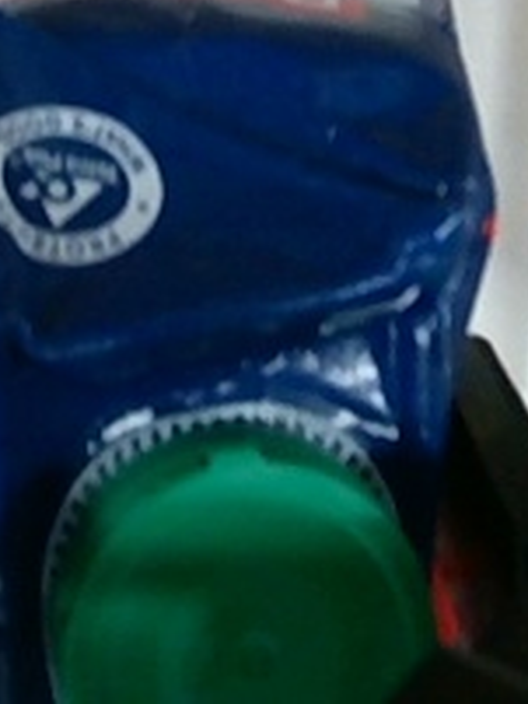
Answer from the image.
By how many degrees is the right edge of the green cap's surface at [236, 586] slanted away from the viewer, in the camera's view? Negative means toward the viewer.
5

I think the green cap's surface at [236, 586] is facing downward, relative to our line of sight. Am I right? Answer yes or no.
yes

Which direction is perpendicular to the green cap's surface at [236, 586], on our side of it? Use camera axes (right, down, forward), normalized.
x=0.10, y=0.34, z=-0.93

